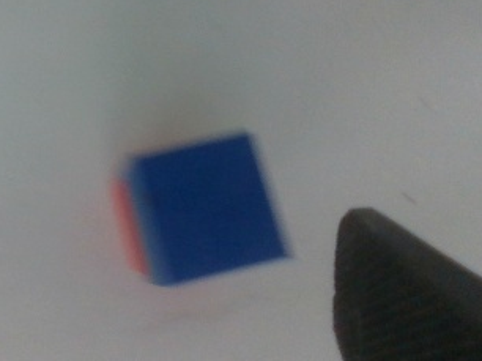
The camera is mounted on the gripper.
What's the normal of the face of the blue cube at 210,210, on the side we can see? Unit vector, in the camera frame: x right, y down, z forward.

x=0.47, y=0.02, z=-0.88

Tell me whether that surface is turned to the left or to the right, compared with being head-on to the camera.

Right

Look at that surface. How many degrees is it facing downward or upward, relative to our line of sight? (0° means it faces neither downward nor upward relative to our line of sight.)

Down by 4°

